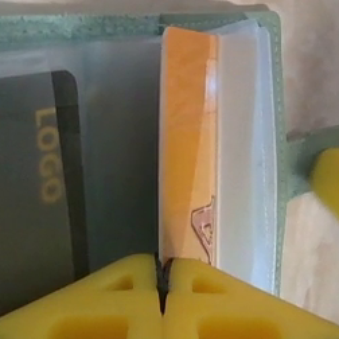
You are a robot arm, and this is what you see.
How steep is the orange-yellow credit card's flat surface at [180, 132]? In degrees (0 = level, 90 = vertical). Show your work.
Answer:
Normal (right, down, forward): [0.64, 0.01, -0.77]
Up: [0.79, 0.15, -0.60]
Result: 15°
